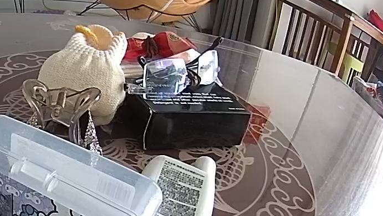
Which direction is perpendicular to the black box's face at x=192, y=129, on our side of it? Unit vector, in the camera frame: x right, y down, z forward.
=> x=0.52, y=0.46, z=-0.72
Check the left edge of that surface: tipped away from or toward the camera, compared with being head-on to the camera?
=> toward
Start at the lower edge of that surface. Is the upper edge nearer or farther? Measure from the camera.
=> nearer
